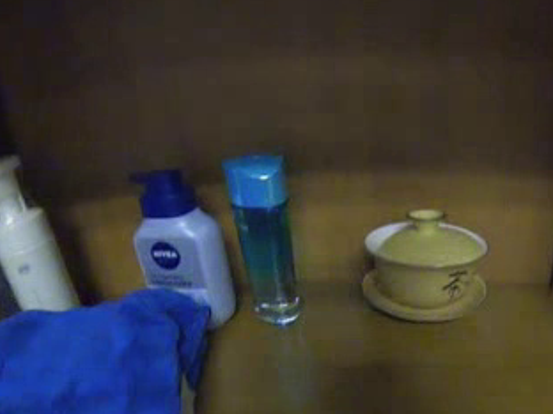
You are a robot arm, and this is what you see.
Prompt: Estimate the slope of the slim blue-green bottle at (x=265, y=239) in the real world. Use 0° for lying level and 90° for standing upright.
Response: 83 deg

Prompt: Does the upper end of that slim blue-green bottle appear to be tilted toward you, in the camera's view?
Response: yes

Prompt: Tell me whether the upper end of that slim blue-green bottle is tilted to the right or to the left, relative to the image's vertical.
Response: left

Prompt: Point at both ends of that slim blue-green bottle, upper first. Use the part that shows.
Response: (x=253, y=155) and (x=278, y=324)

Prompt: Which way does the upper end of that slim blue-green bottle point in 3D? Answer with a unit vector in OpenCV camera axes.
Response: (-0.10, -0.90, -0.43)

